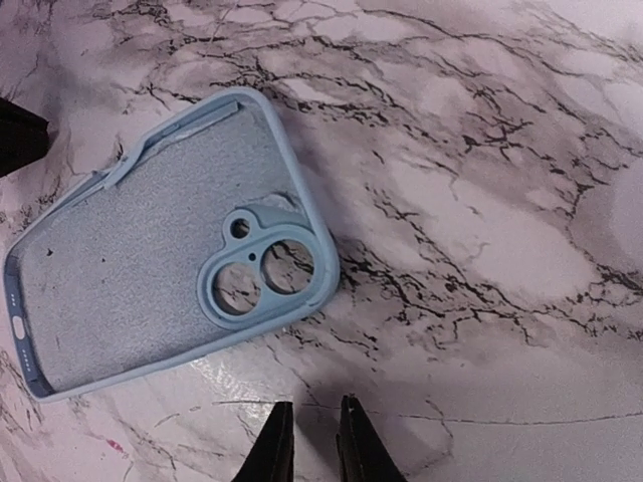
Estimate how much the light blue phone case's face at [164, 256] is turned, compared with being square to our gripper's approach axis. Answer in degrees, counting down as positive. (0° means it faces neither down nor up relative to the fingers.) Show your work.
Normal (right, down, forward): (-0.17, -0.09, -0.98)
Fingers: (-0.03, -0.44, 0.90)
Result: -32

